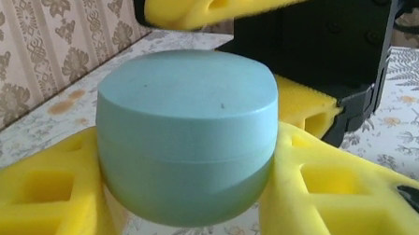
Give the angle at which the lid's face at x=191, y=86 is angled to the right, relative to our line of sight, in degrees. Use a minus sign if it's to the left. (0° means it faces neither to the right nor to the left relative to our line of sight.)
4
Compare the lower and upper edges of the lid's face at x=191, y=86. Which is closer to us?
Lower
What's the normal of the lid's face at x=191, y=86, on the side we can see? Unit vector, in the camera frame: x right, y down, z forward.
x=0.05, y=-0.86, z=-0.51
